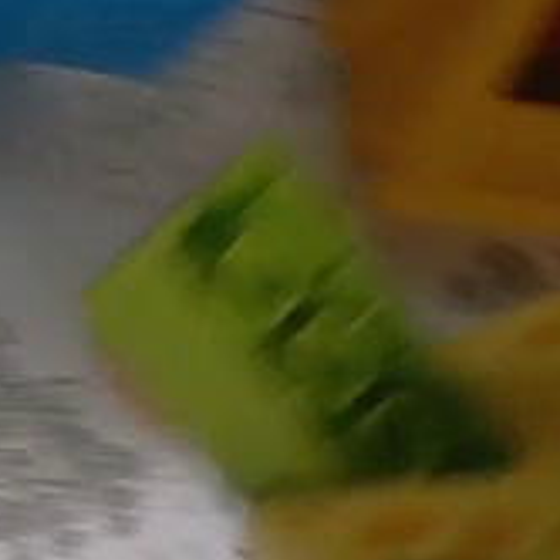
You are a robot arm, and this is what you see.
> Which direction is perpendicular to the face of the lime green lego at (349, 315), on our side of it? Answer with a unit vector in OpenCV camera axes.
(0.57, -0.22, -0.79)
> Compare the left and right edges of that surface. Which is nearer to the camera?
Left
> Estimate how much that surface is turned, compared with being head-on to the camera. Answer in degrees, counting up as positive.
14
